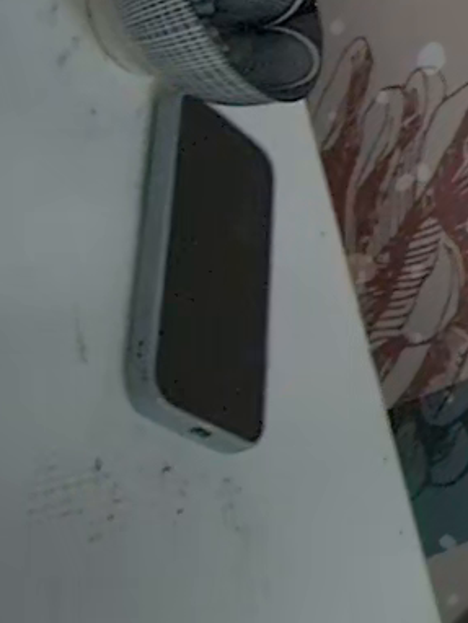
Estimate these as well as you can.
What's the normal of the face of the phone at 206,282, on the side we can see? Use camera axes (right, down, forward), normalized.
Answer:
(0.82, -0.28, -0.50)
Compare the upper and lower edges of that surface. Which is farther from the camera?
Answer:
Upper.
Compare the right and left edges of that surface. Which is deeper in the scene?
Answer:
Right.
